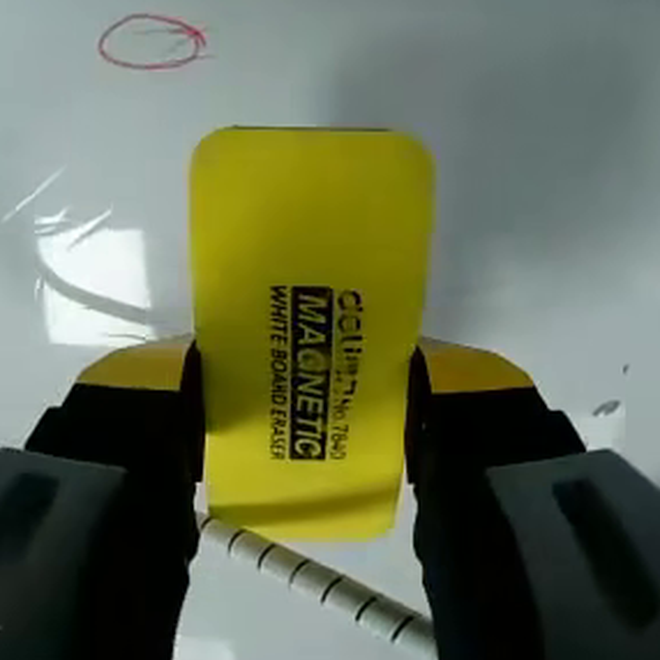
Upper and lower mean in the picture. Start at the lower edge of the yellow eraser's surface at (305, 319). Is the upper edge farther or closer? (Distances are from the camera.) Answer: closer
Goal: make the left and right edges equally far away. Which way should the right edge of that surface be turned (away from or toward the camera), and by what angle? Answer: turn it 2 degrees toward the camera
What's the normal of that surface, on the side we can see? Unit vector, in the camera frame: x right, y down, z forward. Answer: [0.08, 0.32, -0.94]
